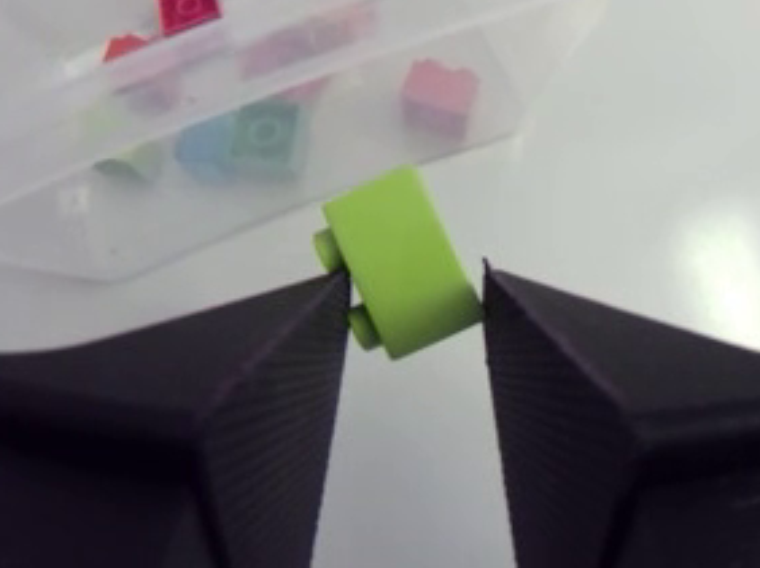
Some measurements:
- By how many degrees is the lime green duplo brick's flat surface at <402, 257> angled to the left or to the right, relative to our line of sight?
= 0 deg
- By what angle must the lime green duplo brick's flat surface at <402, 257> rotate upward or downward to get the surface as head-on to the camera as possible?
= turn it 5 deg upward
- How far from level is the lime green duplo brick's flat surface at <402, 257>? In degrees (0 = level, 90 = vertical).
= 17 deg
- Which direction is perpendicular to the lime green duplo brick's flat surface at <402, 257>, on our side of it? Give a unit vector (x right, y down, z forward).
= [-0.04, 0.13, -0.99]
